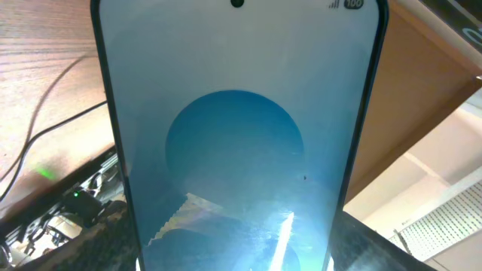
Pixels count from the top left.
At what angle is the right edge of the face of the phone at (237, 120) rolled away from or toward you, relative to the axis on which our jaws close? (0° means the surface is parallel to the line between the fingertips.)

2 degrees toward.

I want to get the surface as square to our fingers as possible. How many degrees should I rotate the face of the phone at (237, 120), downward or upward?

Turn it 4 degrees down.

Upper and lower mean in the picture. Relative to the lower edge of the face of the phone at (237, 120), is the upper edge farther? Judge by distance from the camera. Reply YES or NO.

NO

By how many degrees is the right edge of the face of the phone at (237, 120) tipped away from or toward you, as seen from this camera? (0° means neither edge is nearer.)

3 degrees toward.

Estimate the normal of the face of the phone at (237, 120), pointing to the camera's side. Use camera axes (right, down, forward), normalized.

(-0.04, 0.37, -0.93)

